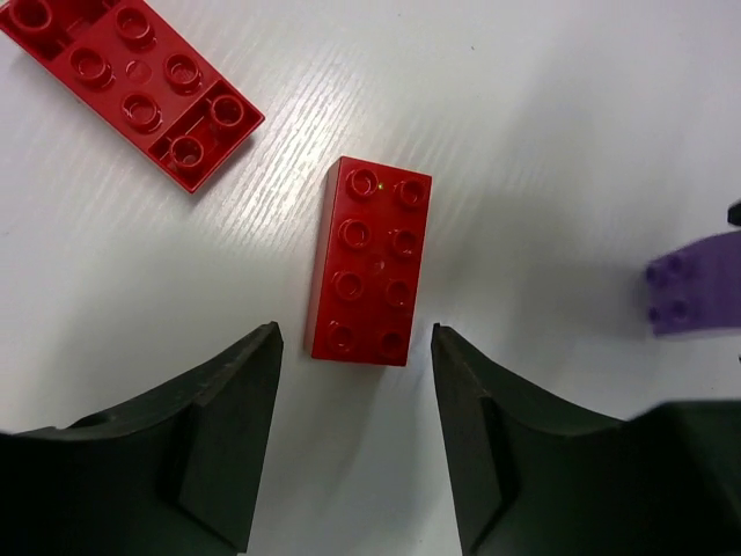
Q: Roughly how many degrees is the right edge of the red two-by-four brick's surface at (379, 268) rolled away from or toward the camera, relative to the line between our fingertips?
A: away from the camera by 14 degrees
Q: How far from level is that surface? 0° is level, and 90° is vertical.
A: 3 degrees
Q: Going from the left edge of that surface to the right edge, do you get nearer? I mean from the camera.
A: no
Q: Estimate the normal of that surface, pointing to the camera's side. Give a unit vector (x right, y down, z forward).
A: x=0.24, y=0.05, z=-0.97
